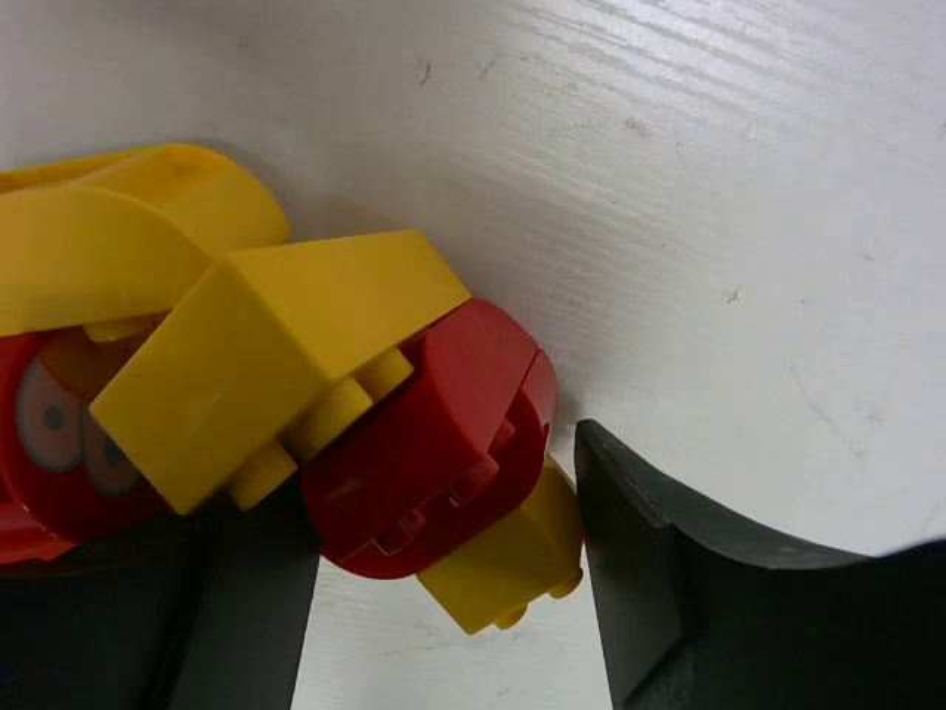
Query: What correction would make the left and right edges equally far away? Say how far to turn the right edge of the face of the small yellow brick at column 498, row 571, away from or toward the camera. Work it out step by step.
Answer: Normal (right, down, forward): x=-0.12, y=0.24, z=-0.96
Result: Turn it 6° away from the camera.
